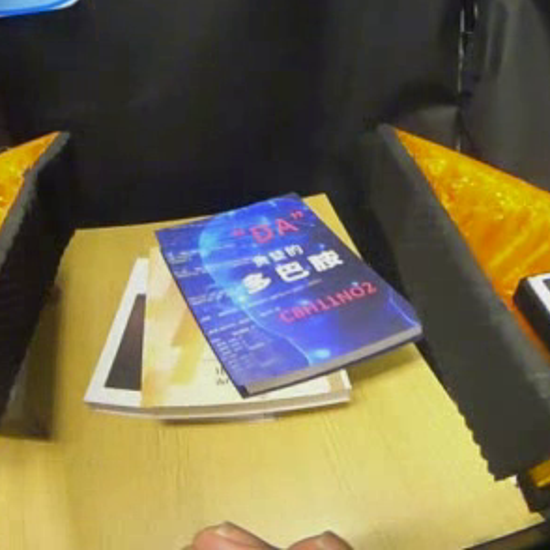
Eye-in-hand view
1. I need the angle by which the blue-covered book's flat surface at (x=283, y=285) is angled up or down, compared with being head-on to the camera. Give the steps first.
Normal (right, down, forward): x=-0.14, y=-0.62, z=-0.77
Result: Up by 38 degrees
